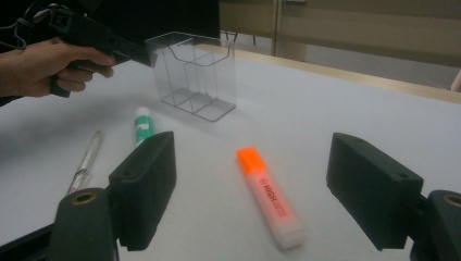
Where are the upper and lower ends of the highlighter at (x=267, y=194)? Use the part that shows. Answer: (x=242, y=148) and (x=296, y=246)
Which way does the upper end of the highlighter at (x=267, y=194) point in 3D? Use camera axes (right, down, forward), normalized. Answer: (-0.29, -0.55, 0.78)
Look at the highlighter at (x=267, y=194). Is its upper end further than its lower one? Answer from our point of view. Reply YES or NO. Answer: YES
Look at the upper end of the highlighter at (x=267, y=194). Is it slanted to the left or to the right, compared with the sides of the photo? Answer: left
